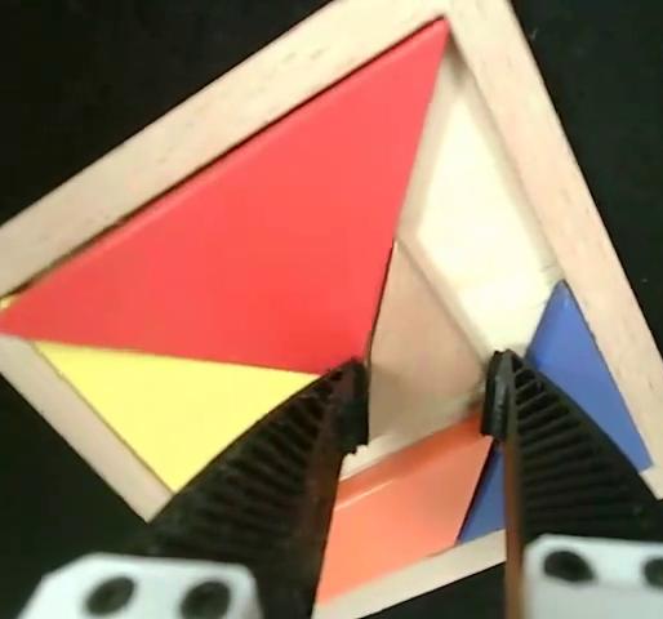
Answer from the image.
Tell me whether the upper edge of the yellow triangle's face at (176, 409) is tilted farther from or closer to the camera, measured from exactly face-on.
Closer

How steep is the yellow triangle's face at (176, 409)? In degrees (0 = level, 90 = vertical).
1°

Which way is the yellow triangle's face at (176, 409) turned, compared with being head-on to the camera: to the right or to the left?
Left

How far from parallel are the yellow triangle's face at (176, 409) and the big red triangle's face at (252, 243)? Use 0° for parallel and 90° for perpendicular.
4°

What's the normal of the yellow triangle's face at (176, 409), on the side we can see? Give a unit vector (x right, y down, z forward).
(-0.10, 0.44, -0.89)

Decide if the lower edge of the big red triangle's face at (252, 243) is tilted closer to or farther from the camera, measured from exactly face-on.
Farther

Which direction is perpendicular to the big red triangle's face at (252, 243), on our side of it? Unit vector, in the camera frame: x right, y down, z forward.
(-0.05, 0.48, -0.87)

